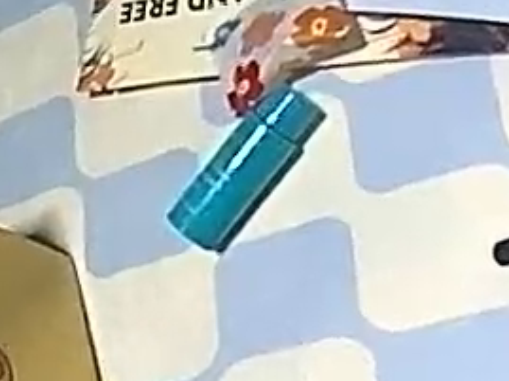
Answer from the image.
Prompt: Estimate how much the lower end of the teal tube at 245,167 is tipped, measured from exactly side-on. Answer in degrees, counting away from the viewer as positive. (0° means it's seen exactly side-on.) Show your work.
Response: Ends: lower 184,242; upper 306,91
Axis, upper to lower (right, down, forward): [-0.63, 0.78, 0.01]
Result: 0

